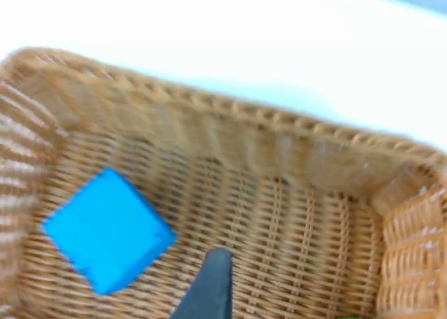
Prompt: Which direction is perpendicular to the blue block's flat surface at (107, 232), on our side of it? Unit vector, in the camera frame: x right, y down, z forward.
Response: (0.02, -0.21, -0.98)

